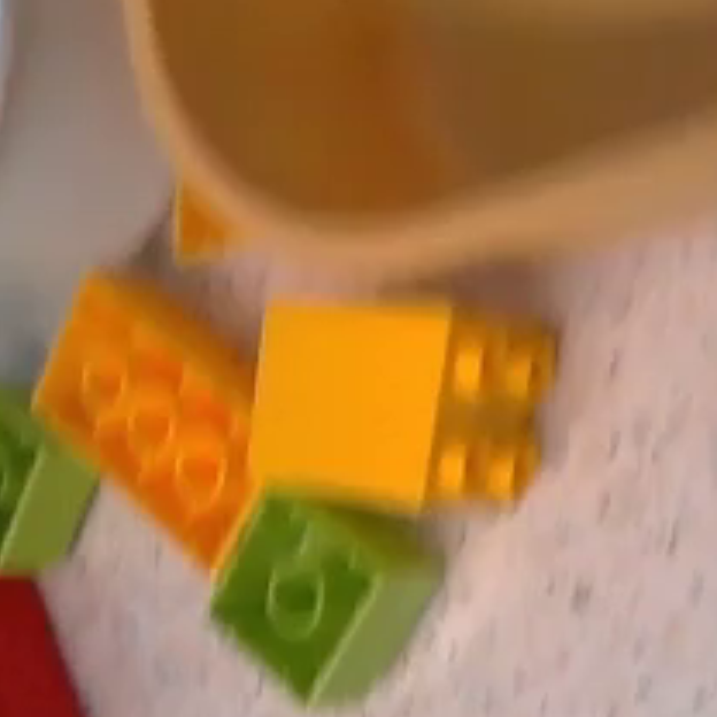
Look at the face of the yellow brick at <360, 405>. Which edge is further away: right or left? left
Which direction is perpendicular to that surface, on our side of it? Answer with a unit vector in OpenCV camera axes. [-0.58, -0.09, -0.81]
